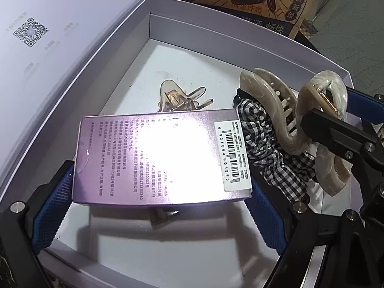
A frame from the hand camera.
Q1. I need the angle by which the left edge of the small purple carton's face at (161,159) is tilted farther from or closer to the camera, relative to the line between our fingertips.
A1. 4° farther

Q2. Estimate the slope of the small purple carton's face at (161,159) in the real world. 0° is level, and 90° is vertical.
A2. 6°

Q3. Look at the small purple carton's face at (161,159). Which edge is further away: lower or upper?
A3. Upper

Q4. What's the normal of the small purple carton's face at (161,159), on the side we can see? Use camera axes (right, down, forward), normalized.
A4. x=0.09, y=-0.35, z=-0.93

